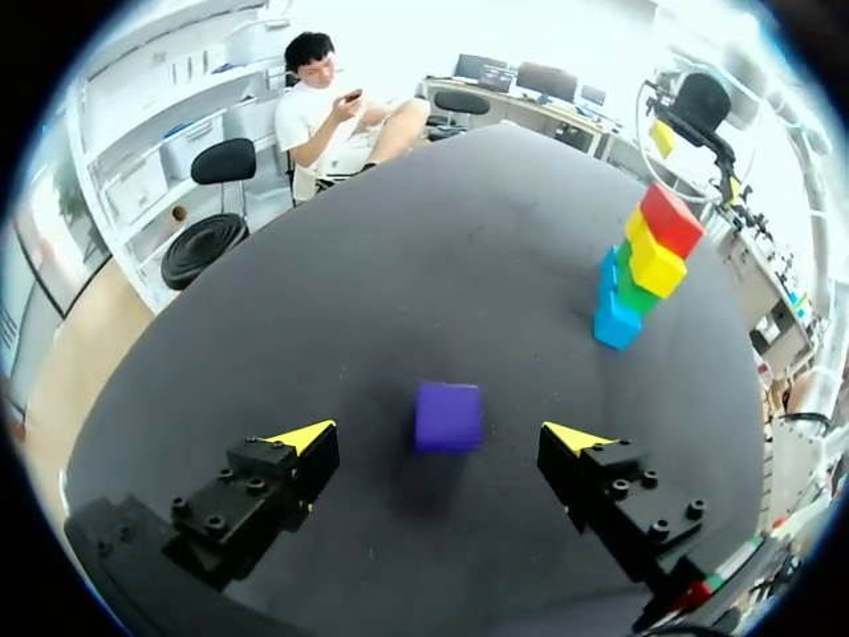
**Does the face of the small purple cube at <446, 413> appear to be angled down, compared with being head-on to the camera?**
no

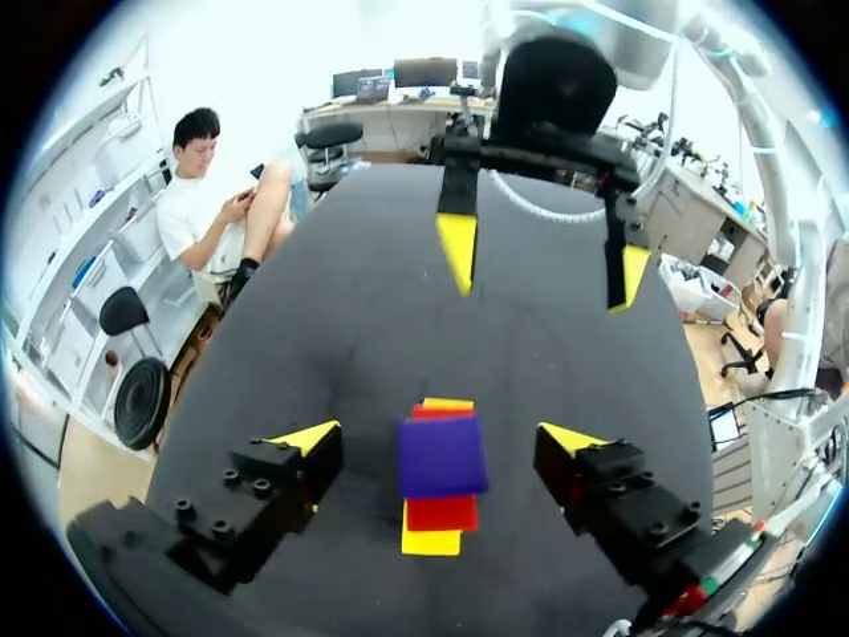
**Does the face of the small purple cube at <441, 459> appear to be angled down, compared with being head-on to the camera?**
no

